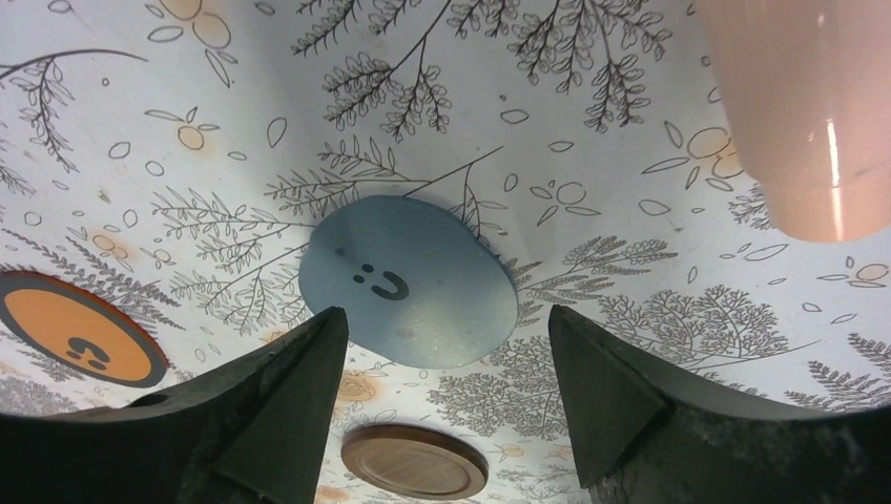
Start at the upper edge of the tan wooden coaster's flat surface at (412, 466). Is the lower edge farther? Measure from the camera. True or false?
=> true
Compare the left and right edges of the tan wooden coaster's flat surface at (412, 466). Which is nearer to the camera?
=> the right edge
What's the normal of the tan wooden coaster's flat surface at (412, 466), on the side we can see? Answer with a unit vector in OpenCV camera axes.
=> (-0.15, 0.67, -0.72)
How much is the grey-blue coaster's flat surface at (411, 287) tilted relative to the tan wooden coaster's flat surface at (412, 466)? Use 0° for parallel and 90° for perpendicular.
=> 0 degrees
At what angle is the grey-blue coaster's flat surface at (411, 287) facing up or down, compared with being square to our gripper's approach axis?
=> up by 7 degrees
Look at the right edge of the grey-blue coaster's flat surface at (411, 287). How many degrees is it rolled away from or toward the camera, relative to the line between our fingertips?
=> toward the camera by 8 degrees
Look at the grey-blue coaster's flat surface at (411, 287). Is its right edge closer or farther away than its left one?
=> closer
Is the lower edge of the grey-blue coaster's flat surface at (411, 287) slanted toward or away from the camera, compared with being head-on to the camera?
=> away from the camera
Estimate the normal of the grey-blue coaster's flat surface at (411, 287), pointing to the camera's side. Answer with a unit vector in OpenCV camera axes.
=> (-0.15, 0.67, -0.73)
